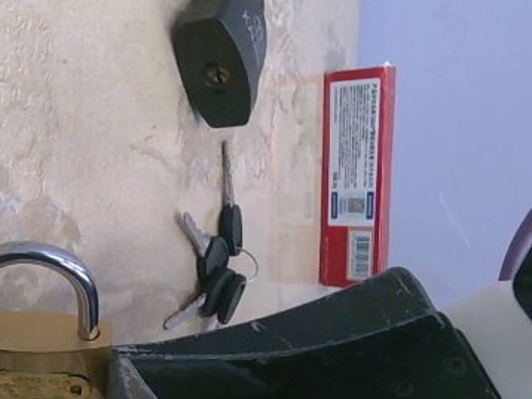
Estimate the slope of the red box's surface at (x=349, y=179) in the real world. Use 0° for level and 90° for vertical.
84°
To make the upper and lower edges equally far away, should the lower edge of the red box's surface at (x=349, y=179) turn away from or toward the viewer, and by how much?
turn it toward the viewer by 10°
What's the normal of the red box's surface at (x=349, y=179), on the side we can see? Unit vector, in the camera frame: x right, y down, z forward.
x=-0.21, y=0.19, z=-0.96
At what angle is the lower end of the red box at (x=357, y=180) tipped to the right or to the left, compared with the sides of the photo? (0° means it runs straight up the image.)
to the left by 2°
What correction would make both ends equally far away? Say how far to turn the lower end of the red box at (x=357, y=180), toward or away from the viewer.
turn it toward the viewer by 10°
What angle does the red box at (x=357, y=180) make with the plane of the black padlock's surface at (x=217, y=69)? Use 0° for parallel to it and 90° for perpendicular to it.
33°
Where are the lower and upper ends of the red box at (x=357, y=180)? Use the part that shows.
(x=352, y=287) and (x=361, y=68)
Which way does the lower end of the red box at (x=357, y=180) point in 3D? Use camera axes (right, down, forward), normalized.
x=0.02, y=0.98, z=0.19
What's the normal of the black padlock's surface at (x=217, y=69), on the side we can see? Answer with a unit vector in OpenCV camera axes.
x=-0.20, y=0.69, z=-0.70
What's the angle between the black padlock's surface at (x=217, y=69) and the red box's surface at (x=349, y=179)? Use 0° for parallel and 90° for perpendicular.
33°
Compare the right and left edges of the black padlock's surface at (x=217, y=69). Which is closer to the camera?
the right edge
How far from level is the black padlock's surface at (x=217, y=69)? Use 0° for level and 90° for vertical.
87°
